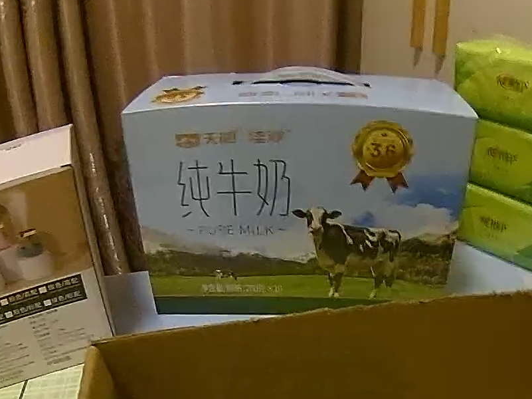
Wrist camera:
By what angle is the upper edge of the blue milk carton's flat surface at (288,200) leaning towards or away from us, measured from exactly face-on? Towards us by 24 degrees
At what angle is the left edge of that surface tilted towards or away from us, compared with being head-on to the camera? Away from us by 3 degrees
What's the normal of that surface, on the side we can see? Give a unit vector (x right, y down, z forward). (-0.08, 0.40, -0.91)
